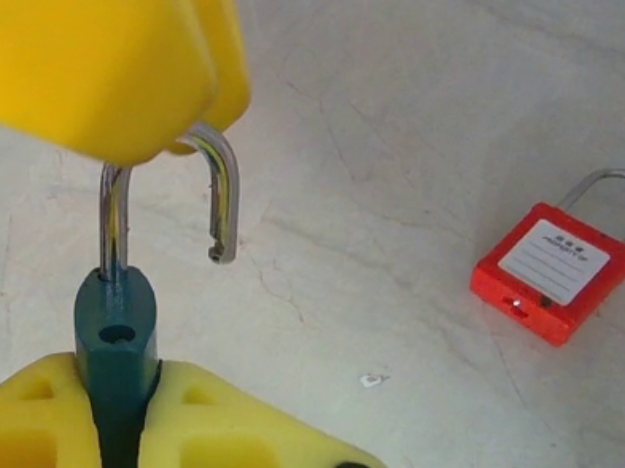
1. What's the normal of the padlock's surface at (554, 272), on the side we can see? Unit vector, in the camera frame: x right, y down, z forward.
(-0.06, -0.53, -0.84)
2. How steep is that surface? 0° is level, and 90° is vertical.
0°
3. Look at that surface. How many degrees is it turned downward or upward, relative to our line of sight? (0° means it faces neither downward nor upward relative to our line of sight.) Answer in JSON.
{"direction": "up", "degrees": 30}
